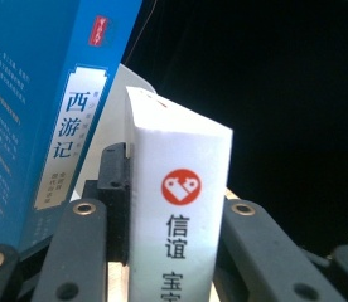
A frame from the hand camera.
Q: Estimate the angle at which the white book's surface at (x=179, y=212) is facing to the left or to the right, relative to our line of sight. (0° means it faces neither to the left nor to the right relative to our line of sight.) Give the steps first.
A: Normal (right, down, forward): [0.15, 0.21, -0.97]
Result: 10 deg right
